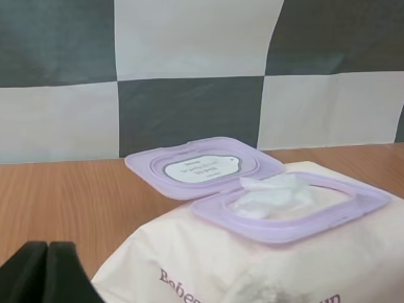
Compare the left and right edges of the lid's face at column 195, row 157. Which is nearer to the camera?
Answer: the left edge
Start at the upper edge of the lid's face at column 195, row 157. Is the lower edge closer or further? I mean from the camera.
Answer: closer
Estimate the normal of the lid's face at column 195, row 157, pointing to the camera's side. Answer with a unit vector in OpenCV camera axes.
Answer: [0.13, -0.92, -0.38]
